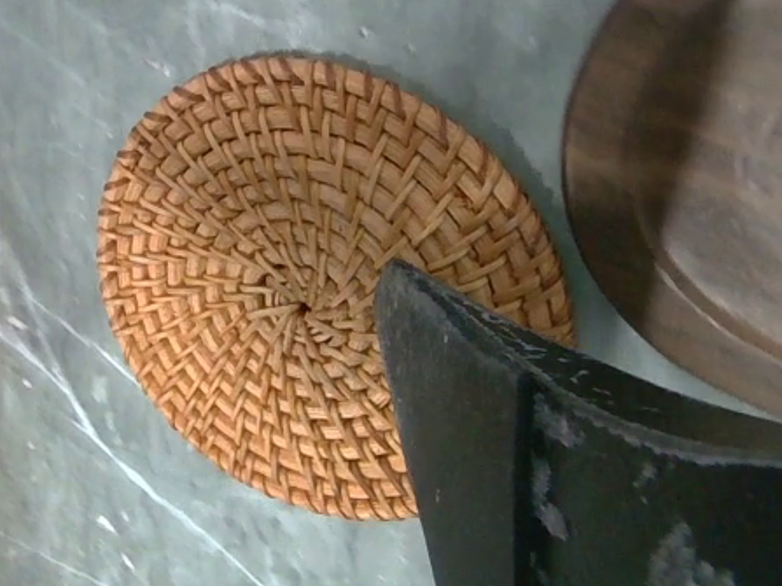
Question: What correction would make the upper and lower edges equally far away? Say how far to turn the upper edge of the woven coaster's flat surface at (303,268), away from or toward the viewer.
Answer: turn it 21° away from the viewer

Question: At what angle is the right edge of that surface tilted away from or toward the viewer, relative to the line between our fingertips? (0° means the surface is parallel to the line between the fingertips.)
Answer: 31° toward the viewer

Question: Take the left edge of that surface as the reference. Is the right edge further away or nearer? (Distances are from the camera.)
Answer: nearer

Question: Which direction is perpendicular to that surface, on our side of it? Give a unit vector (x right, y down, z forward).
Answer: (-0.29, 0.35, -0.89)

